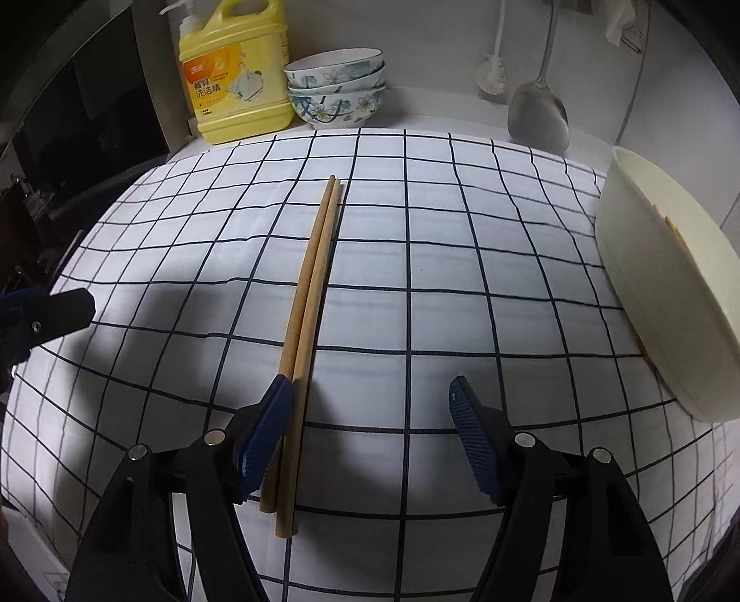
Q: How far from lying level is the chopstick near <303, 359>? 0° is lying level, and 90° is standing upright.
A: 0 degrees.
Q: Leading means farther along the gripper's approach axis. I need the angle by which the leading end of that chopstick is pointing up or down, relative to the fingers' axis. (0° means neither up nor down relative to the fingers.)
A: 43 degrees up.
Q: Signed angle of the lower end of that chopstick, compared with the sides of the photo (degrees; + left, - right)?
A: 9
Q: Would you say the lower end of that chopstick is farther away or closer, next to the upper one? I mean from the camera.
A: Closer.
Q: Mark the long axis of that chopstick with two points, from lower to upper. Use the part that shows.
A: <285, 538> and <339, 180>
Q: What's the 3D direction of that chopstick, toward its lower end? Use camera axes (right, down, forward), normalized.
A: [-0.04, 0.82, -0.57]
